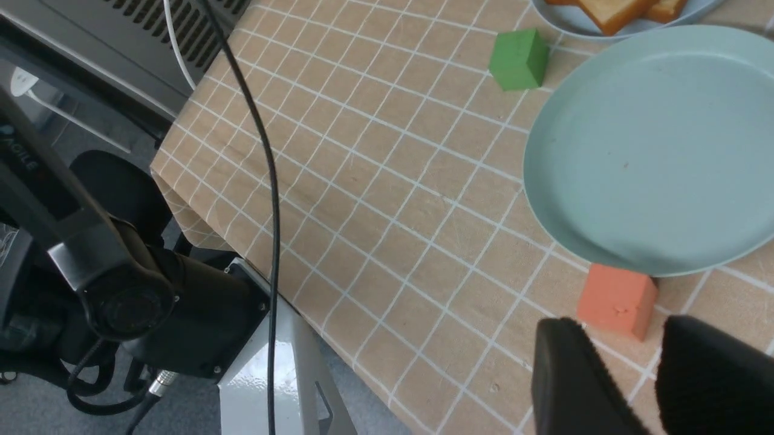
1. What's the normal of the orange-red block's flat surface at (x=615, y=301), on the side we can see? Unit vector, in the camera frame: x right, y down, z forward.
(-0.59, -0.37, -0.72)
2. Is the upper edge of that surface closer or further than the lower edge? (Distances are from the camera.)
further
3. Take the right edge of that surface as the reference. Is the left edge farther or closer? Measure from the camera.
farther
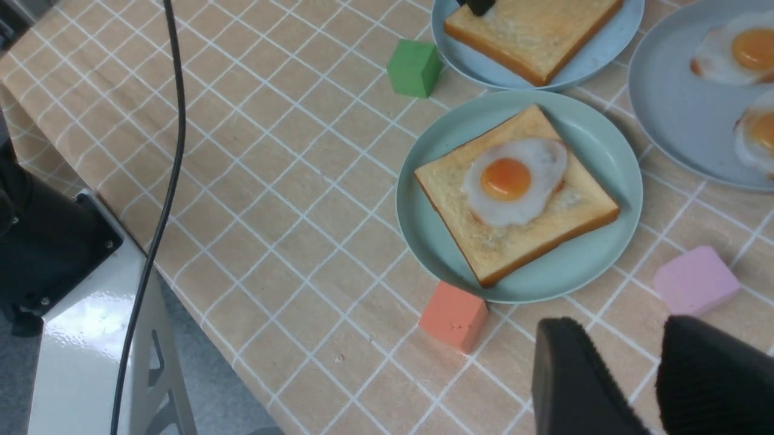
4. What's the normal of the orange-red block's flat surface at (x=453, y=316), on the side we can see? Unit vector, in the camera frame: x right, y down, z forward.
(-0.28, -0.39, -0.88)
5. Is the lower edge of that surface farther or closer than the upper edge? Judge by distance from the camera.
closer
